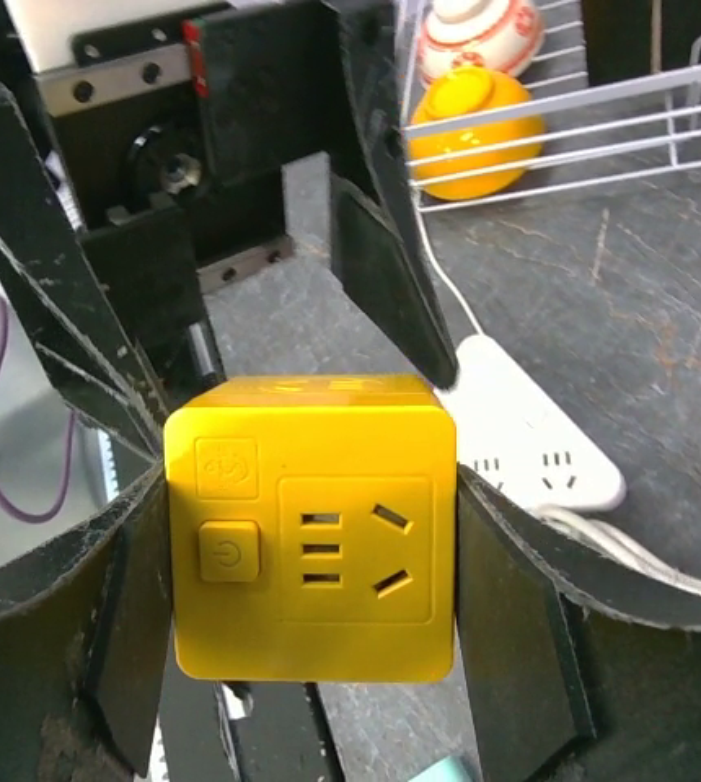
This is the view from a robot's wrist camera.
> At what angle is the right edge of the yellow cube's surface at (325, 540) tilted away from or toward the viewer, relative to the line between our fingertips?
4° toward the viewer.
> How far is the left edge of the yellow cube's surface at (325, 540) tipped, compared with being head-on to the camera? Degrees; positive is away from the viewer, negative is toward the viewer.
4
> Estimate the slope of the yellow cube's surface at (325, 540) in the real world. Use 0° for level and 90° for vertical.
35°.
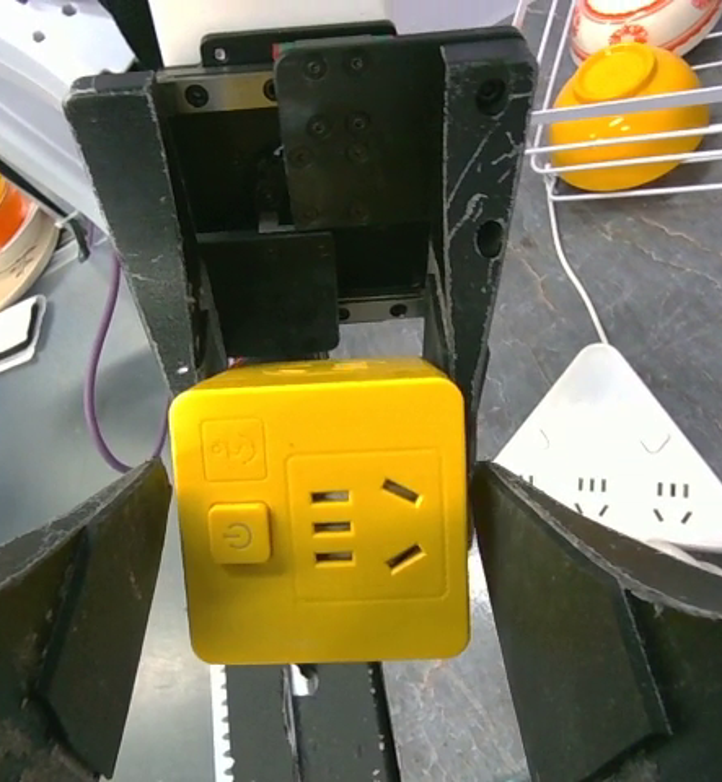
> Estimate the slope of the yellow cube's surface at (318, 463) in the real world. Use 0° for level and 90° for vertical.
44°.
